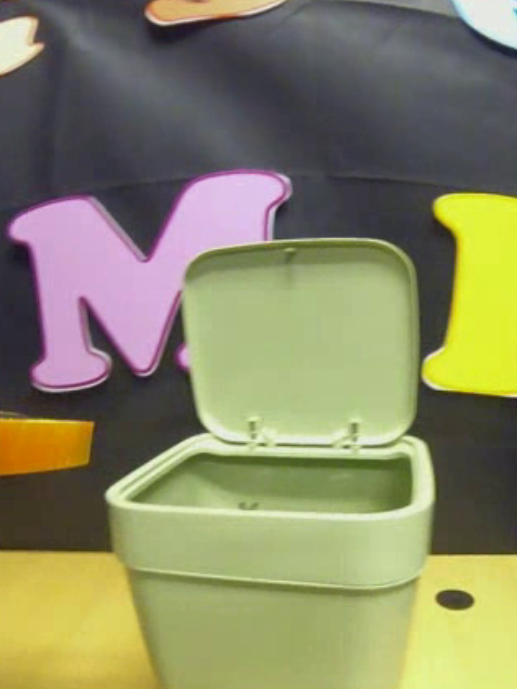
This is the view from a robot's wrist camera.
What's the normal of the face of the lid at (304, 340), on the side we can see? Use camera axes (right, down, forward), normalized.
x=-0.30, y=0.13, z=-0.94
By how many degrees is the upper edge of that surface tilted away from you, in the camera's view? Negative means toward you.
-7
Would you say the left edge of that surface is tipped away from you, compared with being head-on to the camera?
Yes.
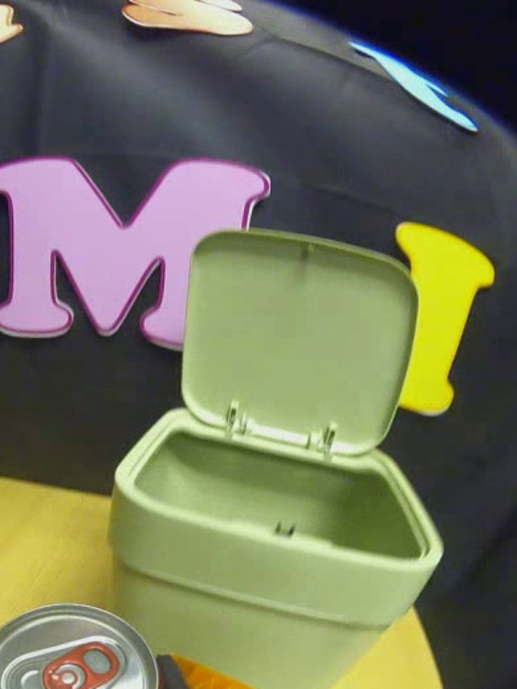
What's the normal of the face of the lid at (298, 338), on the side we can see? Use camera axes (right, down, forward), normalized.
x=-0.09, y=0.17, z=-0.98
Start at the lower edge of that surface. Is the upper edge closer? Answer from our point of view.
Yes.
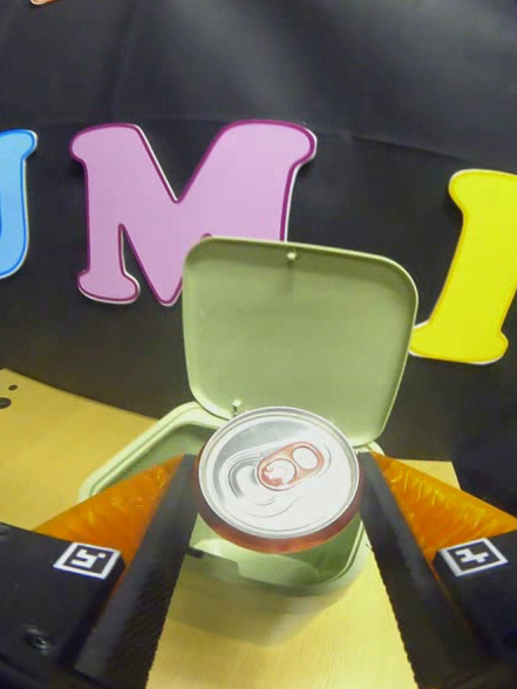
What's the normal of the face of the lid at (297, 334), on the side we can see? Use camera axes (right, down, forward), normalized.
x=-0.41, y=0.43, z=-0.81
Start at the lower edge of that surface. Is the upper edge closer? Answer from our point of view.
Yes.
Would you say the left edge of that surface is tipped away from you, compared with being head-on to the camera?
Yes.
